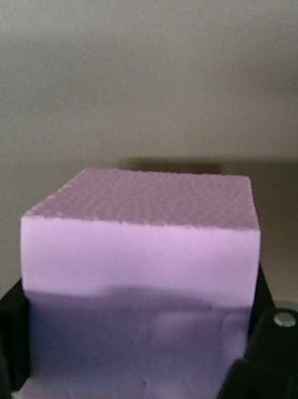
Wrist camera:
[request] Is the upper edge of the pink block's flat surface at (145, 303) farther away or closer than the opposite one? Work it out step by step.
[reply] Normal (right, down, forward): x=-0.14, y=0.32, z=-0.93
Result: closer
